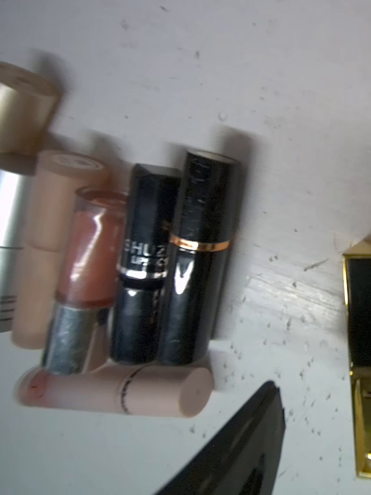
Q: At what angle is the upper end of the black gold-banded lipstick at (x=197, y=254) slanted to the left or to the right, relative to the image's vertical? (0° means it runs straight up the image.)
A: Right by 9 degrees
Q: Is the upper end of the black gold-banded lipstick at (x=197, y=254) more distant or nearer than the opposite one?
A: Nearer
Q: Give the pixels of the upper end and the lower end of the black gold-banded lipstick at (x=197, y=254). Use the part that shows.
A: (x=213, y=153) and (x=180, y=364)
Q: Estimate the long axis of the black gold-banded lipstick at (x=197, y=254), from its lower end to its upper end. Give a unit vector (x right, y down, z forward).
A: x=0.11, y=-0.93, z=-0.35
